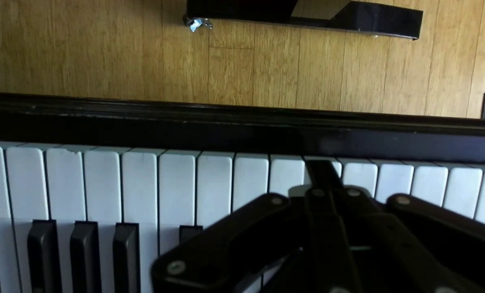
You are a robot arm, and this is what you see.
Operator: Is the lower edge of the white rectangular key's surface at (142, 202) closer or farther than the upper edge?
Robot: Farther
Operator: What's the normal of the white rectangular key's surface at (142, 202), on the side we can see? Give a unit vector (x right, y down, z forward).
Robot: (-0.03, 0.19, -0.98)
